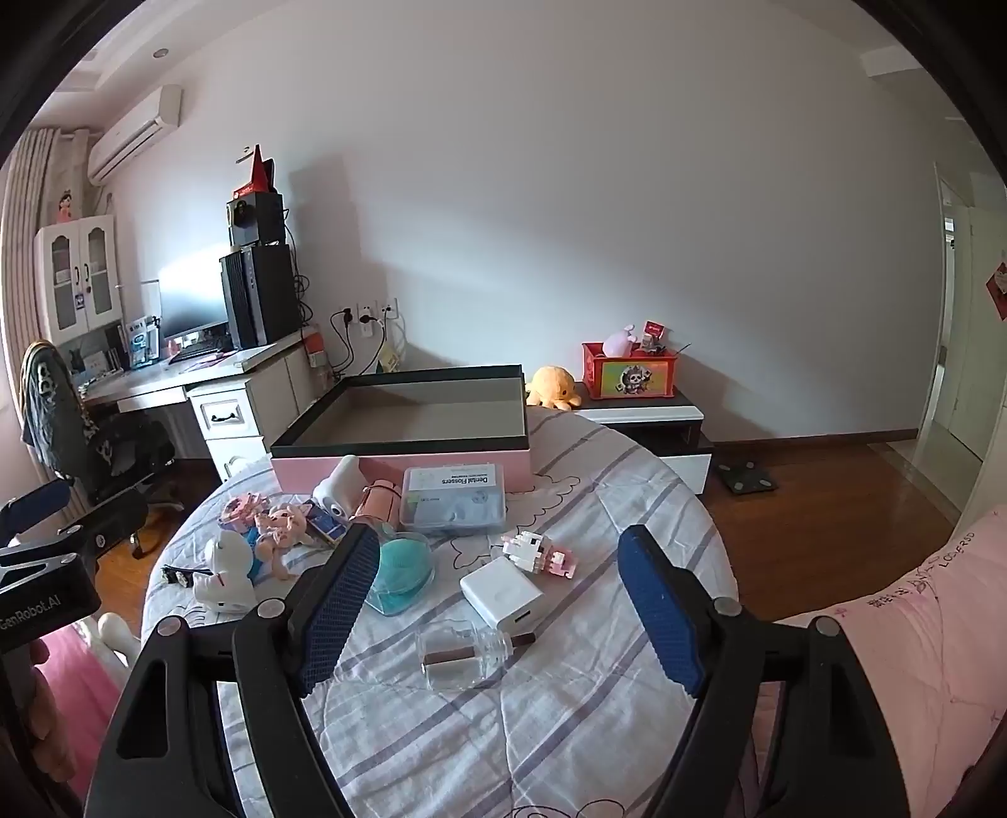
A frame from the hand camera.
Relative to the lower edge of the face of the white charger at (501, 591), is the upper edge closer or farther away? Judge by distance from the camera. farther away
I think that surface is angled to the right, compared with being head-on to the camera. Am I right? no
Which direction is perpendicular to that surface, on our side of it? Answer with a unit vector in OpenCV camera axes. x=-0.15, y=-0.90, z=-0.40
